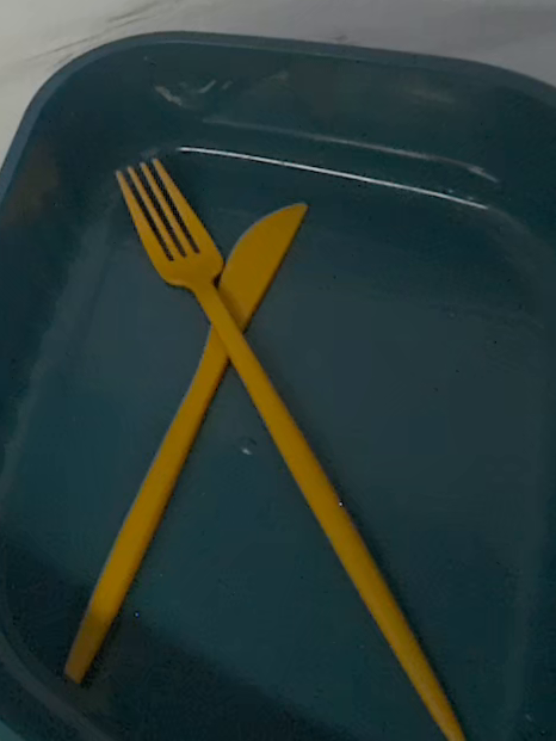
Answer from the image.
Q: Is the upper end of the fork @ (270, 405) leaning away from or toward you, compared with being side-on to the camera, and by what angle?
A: 20 degrees away
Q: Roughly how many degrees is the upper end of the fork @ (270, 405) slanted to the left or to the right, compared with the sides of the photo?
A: 29 degrees left
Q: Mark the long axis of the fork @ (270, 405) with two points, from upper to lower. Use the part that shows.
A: (136, 164) and (458, 740)
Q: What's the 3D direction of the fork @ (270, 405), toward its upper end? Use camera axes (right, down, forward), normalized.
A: [-0.36, -0.87, 0.35]
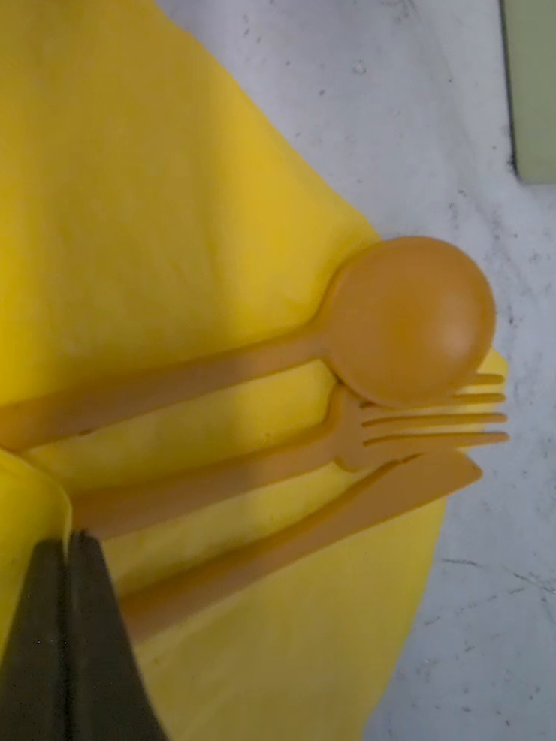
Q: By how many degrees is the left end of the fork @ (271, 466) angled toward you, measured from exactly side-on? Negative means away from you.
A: 45
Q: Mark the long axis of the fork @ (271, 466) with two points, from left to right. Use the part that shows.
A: (74, 521) and (514, 397)
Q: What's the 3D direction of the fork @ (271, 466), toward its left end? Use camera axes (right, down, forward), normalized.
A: [-0.72, 0.17, -0.67]
